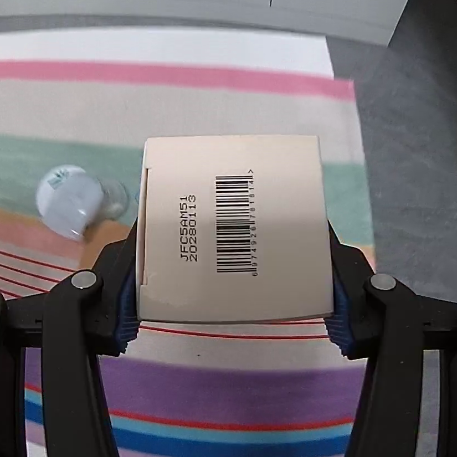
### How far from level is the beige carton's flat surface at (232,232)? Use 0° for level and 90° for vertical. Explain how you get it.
Normal (right, down, forward): [-0.01, -0.14, -0.99]
Up: [0.04, -0.29, -0.96]
Result: 9°

